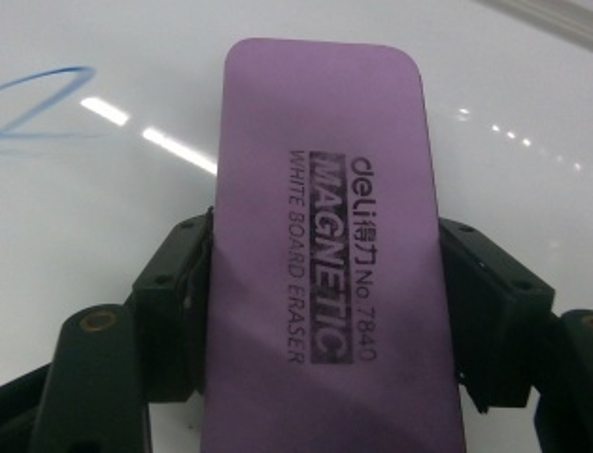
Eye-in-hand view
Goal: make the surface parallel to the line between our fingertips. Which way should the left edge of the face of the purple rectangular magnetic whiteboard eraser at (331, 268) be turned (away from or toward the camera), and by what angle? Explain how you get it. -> Normal (right, down, forward): (0.09, -0.23, -0.97)
Line between the fingertips: (1.00, 0.01, 0.04)
Result: turn it away from the camera by 3 deg
